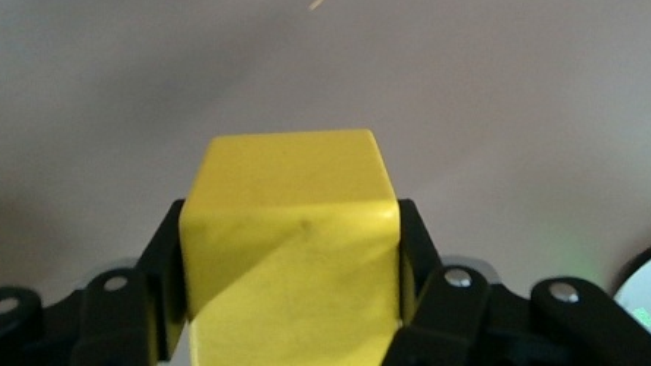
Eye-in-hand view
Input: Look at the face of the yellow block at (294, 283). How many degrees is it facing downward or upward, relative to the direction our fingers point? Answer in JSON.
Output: {"direction": "down", "degrees": 3}
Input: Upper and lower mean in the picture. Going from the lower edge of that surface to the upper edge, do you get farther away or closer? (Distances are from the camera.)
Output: Closer
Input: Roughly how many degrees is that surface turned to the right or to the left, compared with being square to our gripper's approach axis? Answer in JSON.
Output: {"direction": "right", "degrees": 3}
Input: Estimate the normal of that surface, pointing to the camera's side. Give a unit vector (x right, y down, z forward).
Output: x=0.05, y=0.43, z=-0.90
